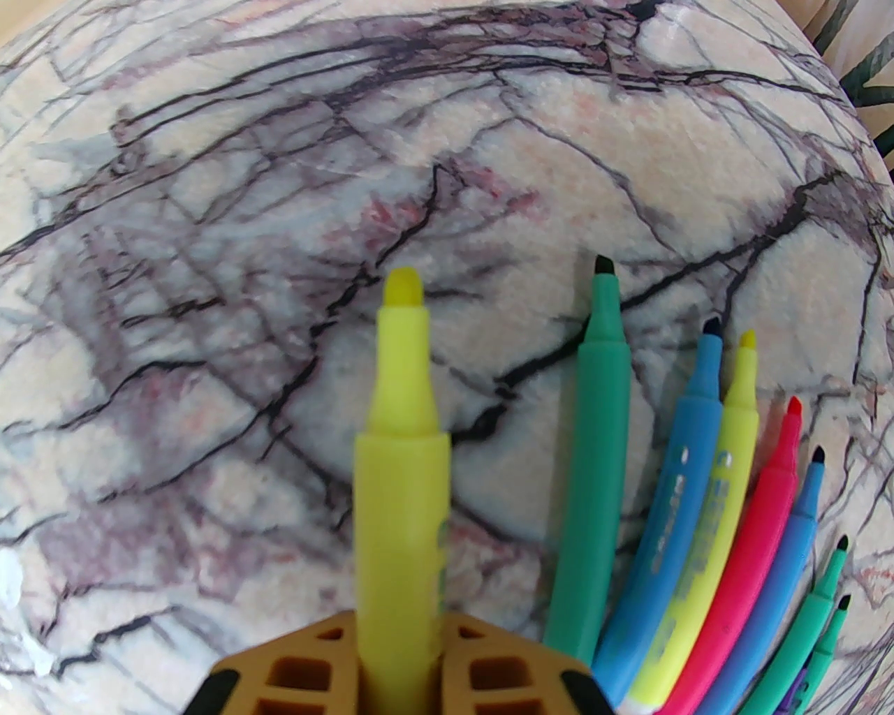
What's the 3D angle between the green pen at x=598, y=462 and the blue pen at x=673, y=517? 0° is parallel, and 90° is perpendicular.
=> 12°
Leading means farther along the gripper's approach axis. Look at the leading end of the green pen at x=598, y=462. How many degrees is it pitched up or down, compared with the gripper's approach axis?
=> up by 54°
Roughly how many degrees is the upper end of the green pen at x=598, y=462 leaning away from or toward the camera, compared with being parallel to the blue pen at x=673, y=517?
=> toward by 6°
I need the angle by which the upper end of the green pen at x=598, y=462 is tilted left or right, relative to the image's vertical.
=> right by 6°
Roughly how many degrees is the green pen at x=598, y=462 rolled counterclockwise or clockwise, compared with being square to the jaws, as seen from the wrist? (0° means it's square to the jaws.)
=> clockwise by 8°
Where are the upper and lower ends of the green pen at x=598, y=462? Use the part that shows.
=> x=605, y=255 and x=563, y=662
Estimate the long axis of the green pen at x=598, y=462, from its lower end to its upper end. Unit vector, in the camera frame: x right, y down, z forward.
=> x=0.09, y=-0.98, z=0.16
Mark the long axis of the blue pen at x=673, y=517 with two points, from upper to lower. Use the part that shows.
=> x=712, y=317 and x=597, y=702
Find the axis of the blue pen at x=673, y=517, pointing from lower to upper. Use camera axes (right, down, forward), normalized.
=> x=0.29, y=-0.94, z=0.19
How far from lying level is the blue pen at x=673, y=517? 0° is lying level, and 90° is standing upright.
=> 1°
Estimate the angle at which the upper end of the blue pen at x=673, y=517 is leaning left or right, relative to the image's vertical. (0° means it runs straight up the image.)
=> right by 17°
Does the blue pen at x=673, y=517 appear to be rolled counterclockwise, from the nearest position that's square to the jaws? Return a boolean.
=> false
